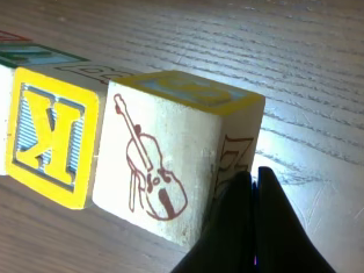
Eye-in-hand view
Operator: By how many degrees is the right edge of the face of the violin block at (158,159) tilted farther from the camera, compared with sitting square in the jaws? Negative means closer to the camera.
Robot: -18
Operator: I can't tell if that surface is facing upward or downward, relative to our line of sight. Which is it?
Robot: down
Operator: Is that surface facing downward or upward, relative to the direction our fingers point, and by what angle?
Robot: 22° up
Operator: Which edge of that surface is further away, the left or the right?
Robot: left
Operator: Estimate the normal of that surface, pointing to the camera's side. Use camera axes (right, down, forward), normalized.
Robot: x=-0.46, y=0.22, z=-0.86
